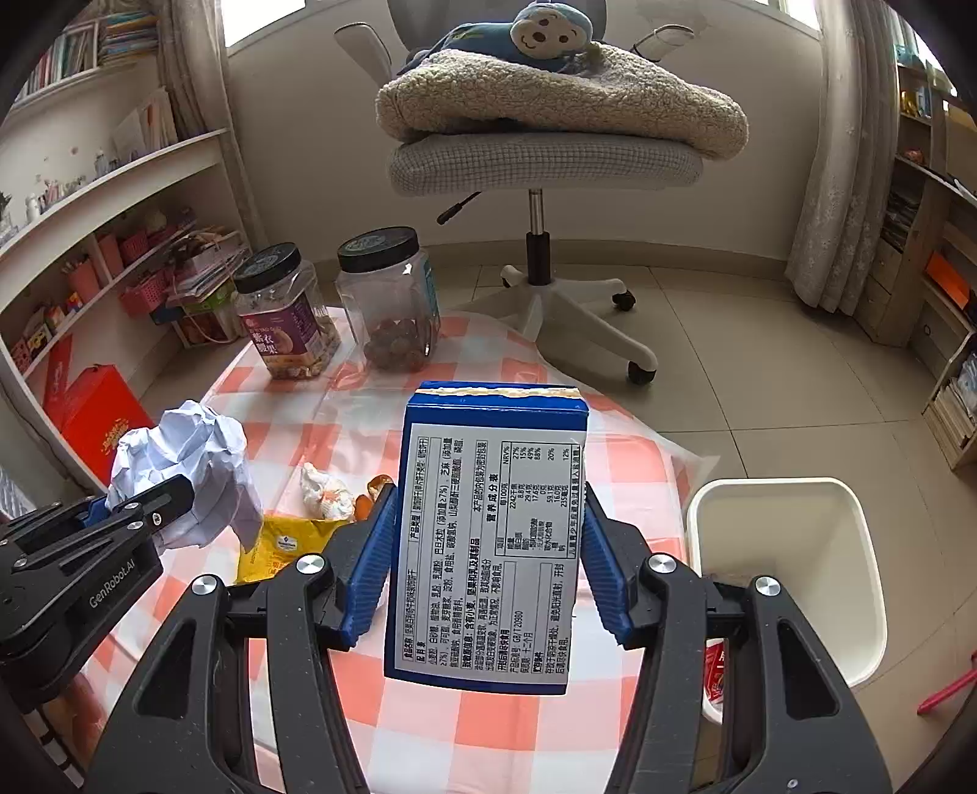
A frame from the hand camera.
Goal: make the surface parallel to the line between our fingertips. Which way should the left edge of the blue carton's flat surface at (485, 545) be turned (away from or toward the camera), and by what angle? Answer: Turn it toward the camera by 6 degrees.
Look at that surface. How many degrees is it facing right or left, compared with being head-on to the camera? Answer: Left by 6 degrees.
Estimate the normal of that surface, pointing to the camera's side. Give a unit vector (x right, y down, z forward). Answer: (-0.09, -0.33, -0.94)
